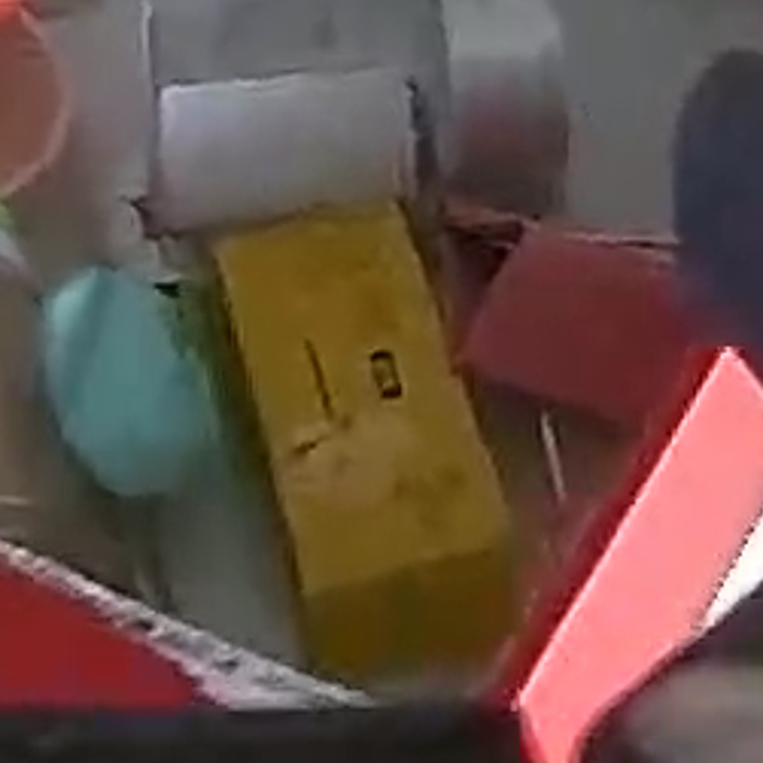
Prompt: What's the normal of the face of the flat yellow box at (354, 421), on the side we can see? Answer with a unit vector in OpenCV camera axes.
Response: [-0.11, -0.57, -0.82]

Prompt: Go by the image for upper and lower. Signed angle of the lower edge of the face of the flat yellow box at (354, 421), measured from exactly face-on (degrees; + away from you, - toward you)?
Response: -34

